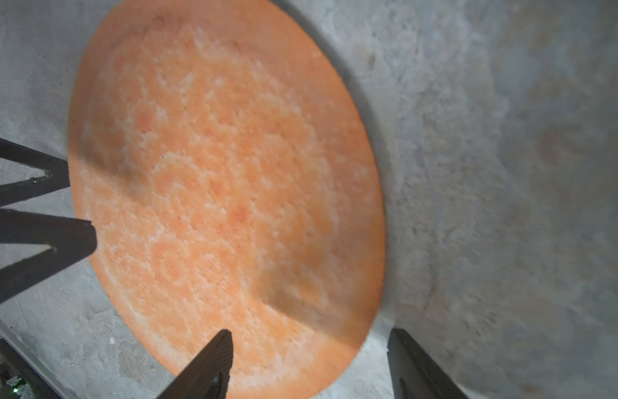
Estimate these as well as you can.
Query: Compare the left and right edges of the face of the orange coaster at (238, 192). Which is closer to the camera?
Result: the right edge
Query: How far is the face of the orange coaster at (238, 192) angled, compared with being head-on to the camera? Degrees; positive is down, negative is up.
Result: 12
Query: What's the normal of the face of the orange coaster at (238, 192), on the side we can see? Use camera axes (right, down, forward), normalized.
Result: (-0.36, 0.18, -0.91)
